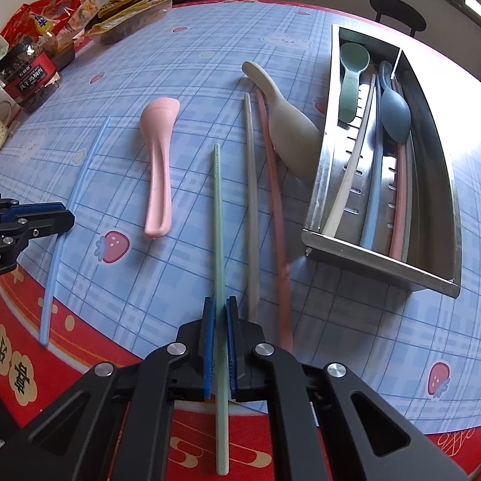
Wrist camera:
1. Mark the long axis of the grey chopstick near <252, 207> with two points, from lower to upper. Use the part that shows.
<252, 321> and <246, 93>
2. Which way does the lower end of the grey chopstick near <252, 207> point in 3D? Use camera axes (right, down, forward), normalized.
(-0.01, 0.95, -0.30)
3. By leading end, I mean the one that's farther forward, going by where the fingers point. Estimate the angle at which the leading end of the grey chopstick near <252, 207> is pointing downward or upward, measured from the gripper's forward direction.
59° upward.
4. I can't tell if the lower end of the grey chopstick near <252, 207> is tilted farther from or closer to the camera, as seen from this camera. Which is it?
Closer to the camera.
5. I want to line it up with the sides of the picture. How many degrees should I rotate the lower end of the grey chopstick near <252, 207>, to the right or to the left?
Turn it 1° to the left.
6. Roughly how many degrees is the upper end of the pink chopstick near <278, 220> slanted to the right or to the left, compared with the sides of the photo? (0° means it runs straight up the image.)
6° to the left.
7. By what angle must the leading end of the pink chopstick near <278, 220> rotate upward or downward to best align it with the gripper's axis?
Turn it 58° downward.
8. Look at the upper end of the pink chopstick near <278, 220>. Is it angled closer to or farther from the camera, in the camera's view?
Farther from the camera.
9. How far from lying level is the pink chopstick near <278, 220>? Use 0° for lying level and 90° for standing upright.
0°.
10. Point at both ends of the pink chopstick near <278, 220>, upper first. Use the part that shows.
<258, 90> and <284, 351>
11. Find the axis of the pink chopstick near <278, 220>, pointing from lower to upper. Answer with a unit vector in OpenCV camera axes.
(-0.03, -0.95, 0.31)
